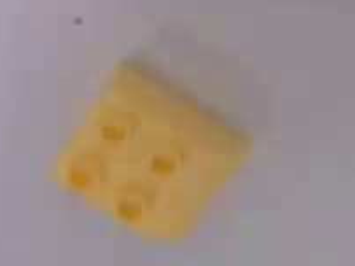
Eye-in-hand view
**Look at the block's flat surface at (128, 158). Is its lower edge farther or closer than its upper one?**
farther

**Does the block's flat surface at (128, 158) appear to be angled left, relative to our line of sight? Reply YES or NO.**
YES

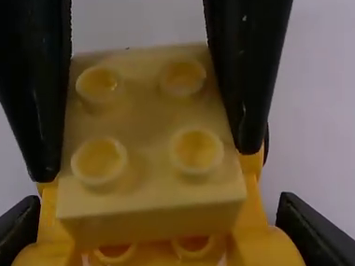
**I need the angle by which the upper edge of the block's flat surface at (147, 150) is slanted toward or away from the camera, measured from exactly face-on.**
15° away

